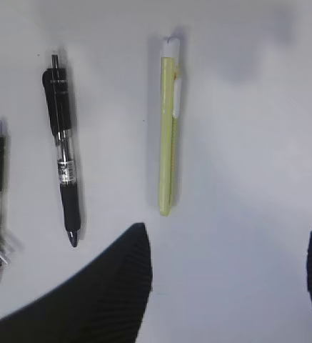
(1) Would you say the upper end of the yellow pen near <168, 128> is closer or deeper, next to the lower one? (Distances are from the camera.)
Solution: Closer
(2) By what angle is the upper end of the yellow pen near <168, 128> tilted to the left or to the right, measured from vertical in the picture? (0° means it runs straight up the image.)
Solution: Right by 2°
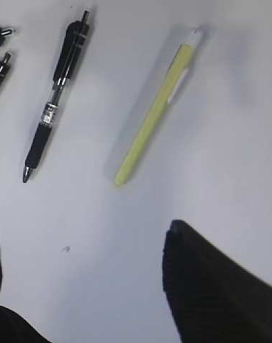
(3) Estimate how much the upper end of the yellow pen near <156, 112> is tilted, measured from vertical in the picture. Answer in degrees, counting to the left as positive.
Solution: -27
